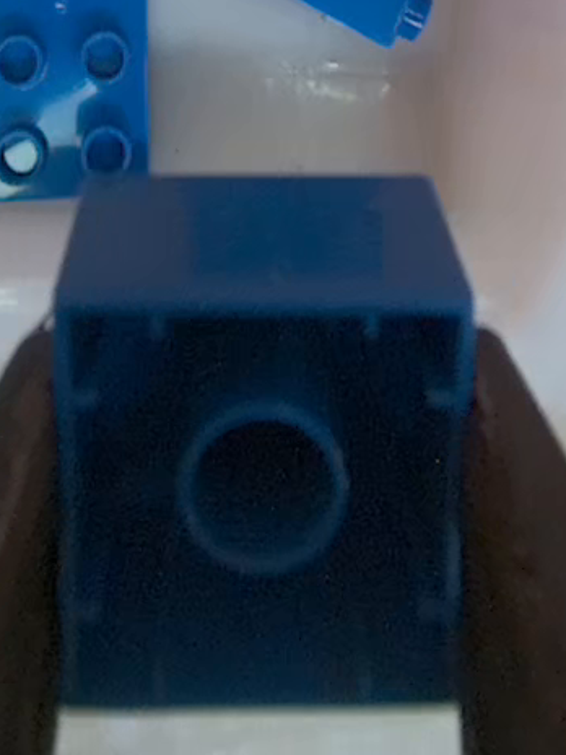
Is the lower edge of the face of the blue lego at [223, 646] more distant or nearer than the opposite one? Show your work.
Normal (right, down, forward): (0.03, 0.47, -0.88)
Result: more distant
